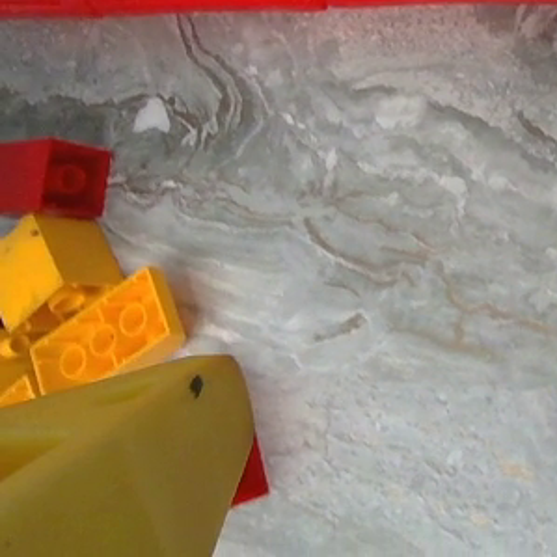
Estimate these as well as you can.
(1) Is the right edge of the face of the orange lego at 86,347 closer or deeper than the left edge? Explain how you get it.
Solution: Normal (right, down, forward): (-0.56, 0.02, -0.83)
Result: closer
